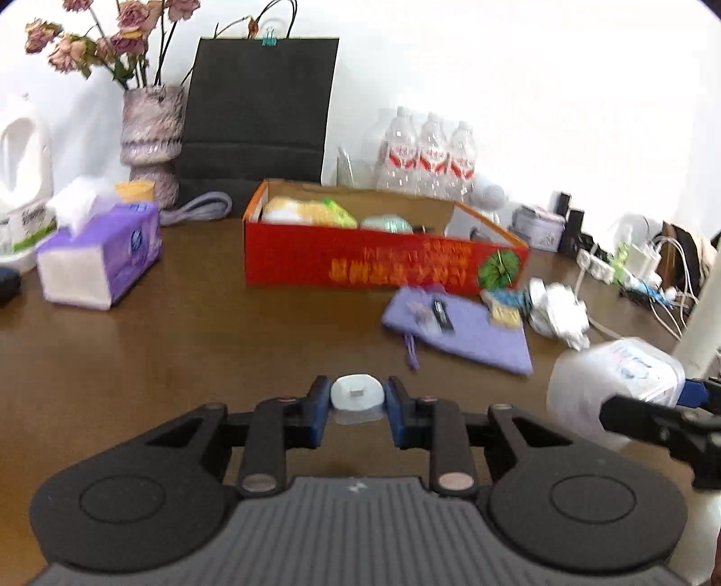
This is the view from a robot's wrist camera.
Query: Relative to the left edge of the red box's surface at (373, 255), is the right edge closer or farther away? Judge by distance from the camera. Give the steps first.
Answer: Normal (right, down, forward): [0.18, 0.53, -0.83]
Result: farther away
